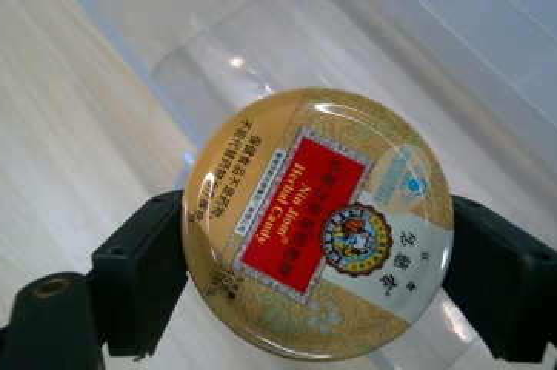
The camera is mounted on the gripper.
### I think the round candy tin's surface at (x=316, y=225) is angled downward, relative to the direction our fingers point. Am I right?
no

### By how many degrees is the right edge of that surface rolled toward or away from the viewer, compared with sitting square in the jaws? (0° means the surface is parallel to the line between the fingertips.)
toward by 2°

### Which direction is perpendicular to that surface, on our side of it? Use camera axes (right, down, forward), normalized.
x=-0.02, y=-0.12, z=-0.99

